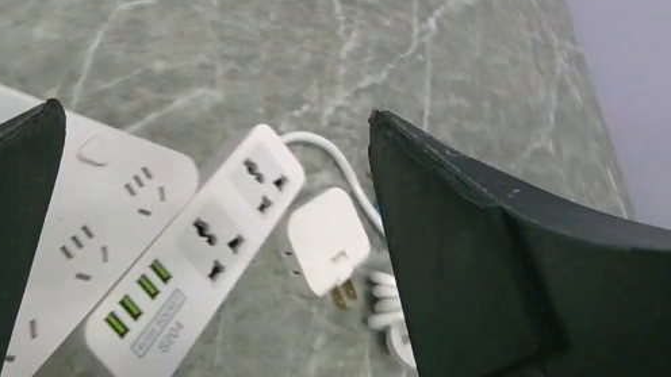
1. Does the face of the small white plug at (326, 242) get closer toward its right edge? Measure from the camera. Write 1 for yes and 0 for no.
0
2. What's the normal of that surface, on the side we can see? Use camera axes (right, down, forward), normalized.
[0.70, -0.14, -0.70]
